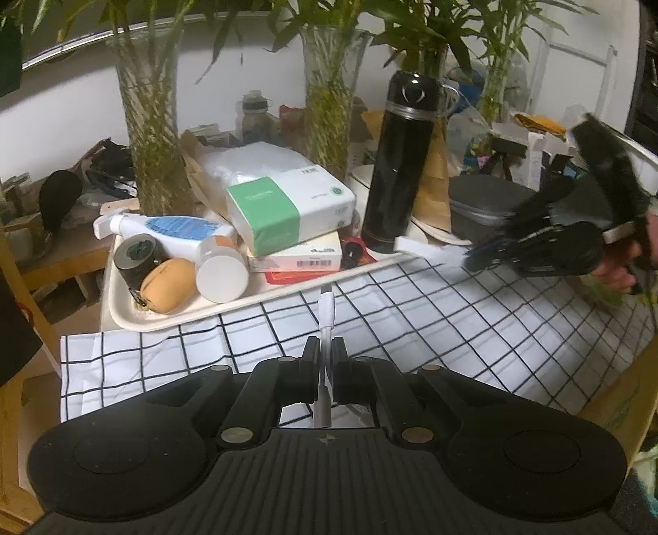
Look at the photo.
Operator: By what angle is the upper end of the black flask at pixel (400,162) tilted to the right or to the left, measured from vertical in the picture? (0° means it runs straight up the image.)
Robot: To the right by 12 deg
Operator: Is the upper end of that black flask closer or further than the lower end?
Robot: Closer
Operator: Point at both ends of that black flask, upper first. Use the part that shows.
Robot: (418,73) and (380,252)
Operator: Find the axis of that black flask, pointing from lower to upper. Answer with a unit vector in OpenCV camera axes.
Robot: (0.10, -0.77, -0.63)
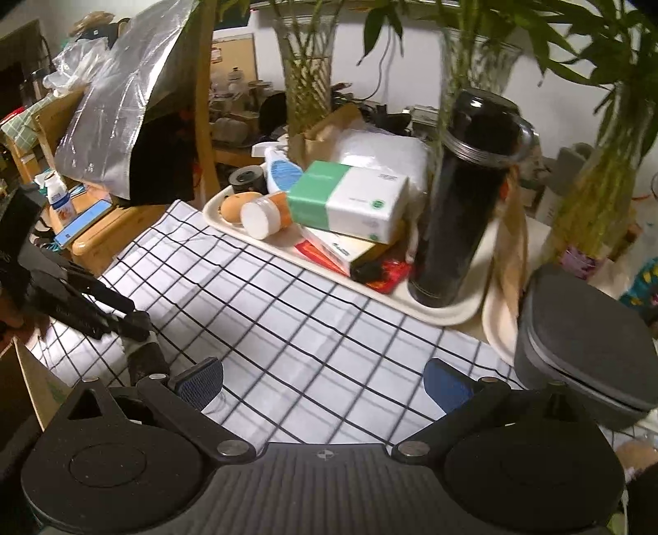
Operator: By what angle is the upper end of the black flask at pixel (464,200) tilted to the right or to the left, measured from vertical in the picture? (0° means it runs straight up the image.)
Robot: To the right by 19 deg
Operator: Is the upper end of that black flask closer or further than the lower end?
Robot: Closer
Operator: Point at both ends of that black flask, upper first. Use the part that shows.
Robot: (495,94) and (423,304)
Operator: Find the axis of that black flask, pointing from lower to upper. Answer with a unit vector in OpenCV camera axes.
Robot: (0.02, -0.67, -0.74)
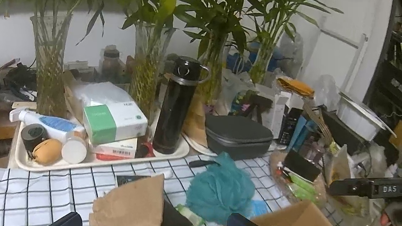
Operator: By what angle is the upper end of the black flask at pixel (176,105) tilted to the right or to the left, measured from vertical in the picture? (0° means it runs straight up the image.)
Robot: To the right by 18 deg
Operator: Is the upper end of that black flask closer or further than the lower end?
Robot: Closer
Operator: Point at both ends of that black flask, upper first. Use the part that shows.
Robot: (192,58) and (161,153)
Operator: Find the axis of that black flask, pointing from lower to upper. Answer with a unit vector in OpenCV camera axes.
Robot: (0.34, -0.86, -0.37)
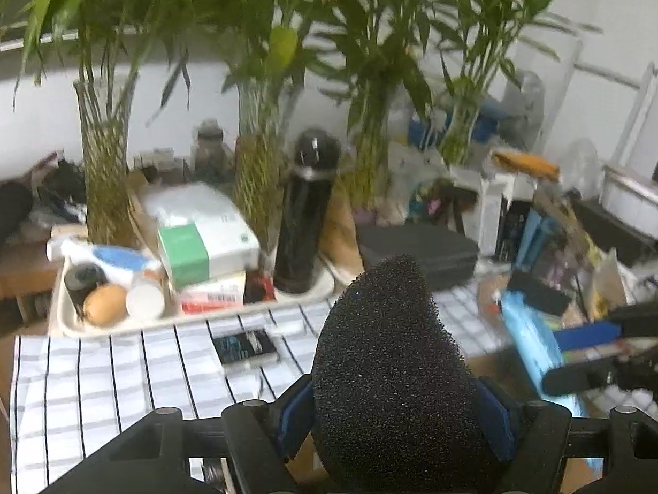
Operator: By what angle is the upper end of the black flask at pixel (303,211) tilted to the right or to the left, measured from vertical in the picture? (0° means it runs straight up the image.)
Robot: To the right by 10 deg
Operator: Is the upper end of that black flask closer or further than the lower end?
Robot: Closer
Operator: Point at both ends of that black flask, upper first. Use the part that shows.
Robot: (320,129) and (290,293)
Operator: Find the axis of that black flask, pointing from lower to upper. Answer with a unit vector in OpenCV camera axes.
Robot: (0.18, -0.87, -0.46)
